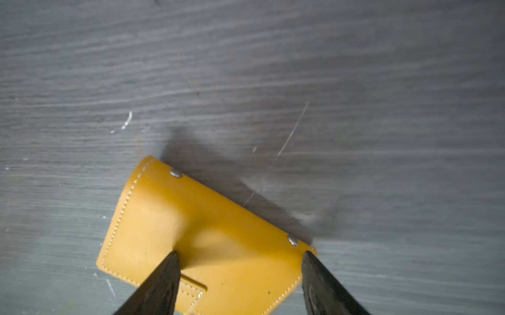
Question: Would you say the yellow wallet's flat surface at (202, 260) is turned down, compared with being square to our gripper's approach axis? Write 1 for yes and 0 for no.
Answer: 0

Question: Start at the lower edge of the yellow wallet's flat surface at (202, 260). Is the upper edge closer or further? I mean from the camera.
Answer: Closer

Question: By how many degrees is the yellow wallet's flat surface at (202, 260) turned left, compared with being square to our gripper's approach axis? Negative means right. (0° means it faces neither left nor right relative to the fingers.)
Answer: 6

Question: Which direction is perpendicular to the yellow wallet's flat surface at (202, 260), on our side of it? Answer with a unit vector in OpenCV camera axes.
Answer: x=-0.03, y=0.28, z=-0.96

